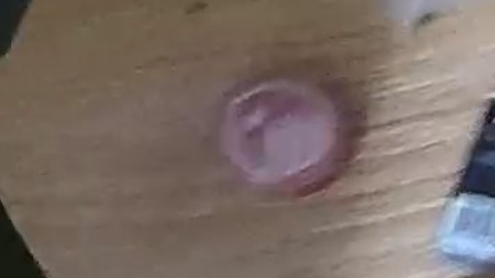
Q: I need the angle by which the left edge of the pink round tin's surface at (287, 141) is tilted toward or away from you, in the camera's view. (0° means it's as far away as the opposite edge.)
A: away by 4 degrees
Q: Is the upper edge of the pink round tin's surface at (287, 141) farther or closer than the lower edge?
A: farther
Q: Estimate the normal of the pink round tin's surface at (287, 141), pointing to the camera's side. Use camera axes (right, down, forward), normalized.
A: [-0.11, -0.16, -0.98]
